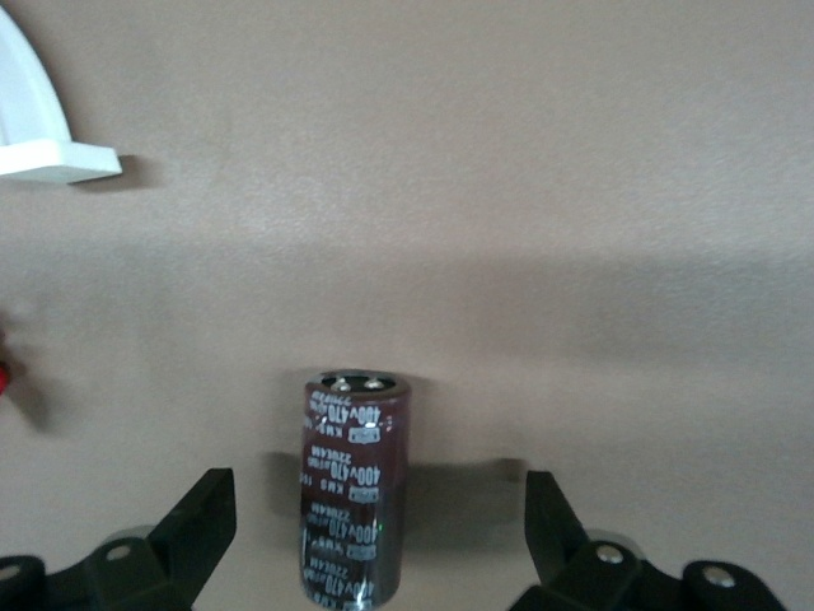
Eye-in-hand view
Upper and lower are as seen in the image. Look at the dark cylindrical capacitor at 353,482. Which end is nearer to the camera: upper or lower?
The upper end.
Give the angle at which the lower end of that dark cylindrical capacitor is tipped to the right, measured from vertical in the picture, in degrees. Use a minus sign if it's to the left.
-1
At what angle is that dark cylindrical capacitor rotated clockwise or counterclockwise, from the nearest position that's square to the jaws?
3° clockwise.
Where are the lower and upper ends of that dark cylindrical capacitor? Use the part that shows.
351,610 and 355,370
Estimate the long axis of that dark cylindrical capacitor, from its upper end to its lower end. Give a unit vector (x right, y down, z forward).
[-0.03, 1.00, 0.09]
